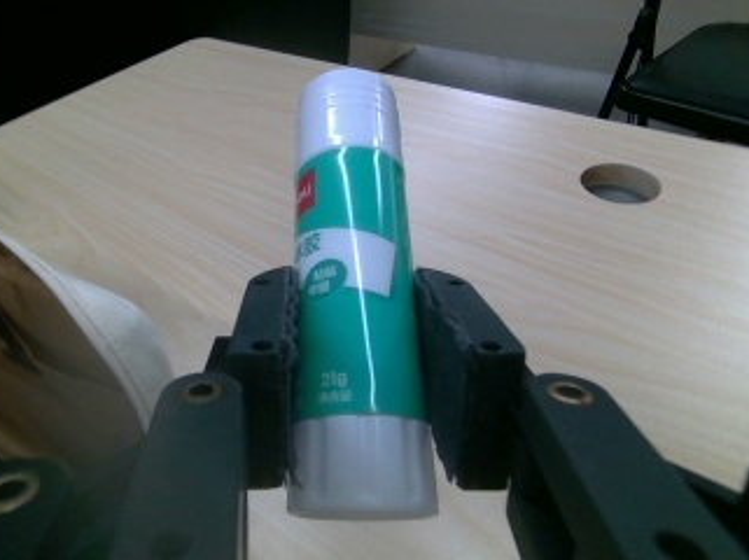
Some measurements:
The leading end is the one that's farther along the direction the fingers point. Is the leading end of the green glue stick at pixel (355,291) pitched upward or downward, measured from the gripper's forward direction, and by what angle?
Up by 44°.

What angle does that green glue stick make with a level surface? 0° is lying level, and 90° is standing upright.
18°.

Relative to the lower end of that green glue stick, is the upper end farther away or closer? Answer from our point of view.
Farther away.

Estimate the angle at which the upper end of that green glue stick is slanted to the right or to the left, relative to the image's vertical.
Left by 4°.

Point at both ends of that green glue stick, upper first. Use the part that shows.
(339,68) and (370,519)

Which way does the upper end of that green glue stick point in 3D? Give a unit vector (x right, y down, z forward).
(-0.08, -0.88, 0.47)

